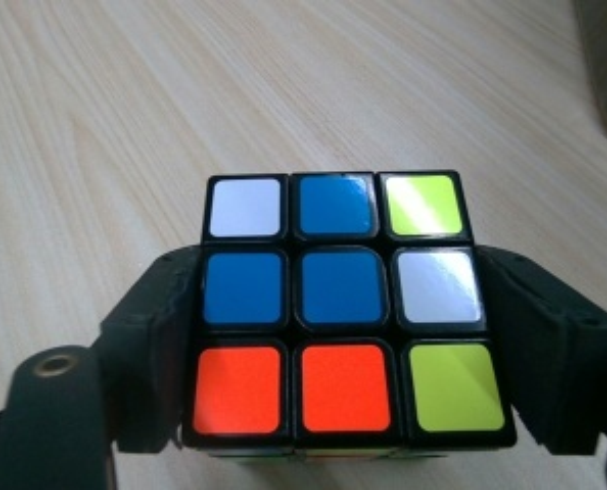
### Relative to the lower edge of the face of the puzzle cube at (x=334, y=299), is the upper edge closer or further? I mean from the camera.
further

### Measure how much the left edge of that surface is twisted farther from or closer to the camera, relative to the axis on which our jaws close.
3 deg farther

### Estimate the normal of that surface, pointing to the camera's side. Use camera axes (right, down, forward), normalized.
x=-0.03, y=-0.46, z=-0.89

